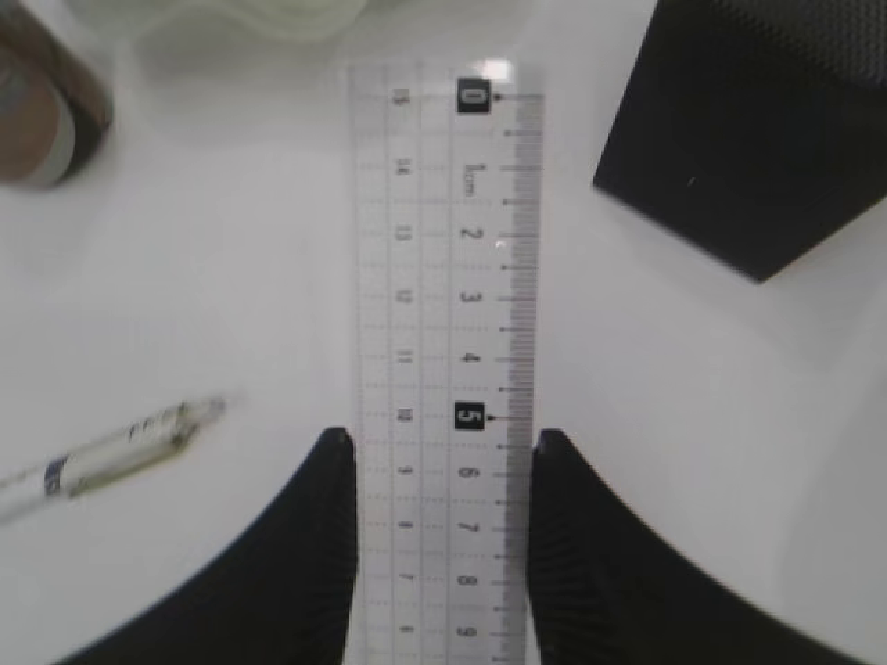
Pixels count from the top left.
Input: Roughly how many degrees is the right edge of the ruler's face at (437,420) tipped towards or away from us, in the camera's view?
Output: towards by 3°
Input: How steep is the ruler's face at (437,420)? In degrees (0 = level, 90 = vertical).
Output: 25°
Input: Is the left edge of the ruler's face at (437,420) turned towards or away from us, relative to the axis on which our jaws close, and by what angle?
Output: away by 4°
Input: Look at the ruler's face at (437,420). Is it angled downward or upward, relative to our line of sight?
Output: down
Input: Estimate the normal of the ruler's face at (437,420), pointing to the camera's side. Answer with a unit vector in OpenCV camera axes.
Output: [-0.04, 0.26, -0.96]
